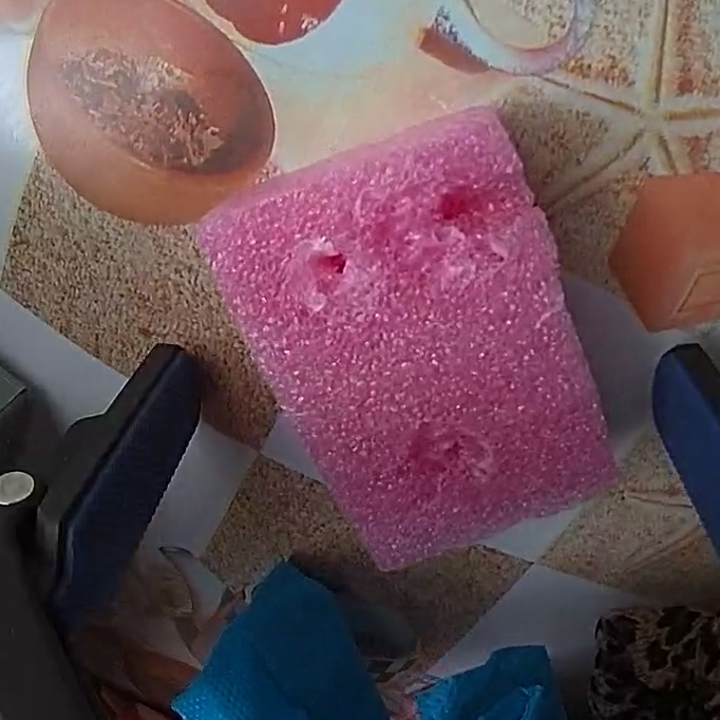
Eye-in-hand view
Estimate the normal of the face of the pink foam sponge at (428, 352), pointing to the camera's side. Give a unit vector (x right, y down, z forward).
(-0.07, 0.42, -0.90)

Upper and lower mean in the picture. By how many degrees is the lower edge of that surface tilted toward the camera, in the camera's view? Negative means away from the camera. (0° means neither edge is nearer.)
-24

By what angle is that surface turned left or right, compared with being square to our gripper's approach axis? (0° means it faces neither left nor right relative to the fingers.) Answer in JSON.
{"direction": "right", "degrees": 1}

